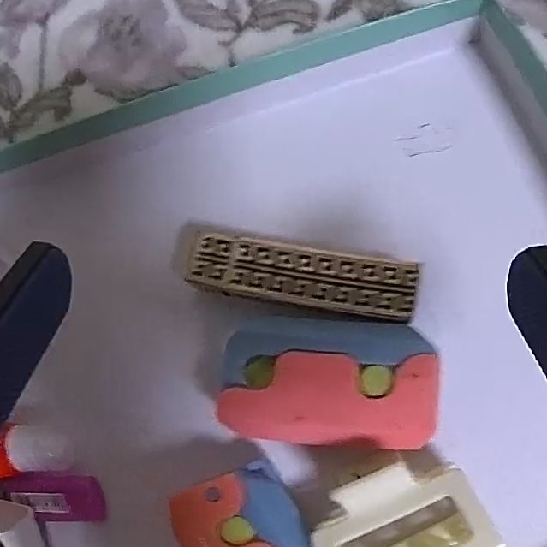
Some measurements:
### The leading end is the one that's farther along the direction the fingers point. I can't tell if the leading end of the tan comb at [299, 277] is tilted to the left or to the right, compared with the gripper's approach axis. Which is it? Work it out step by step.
Ends: left [182, 252]; right [418, 296]
Axis, right to left (right, down, forward): [-0.96, -0.19, 0.22]
Fingers: [0.02, -0.56, 0.82]
Result: To the left

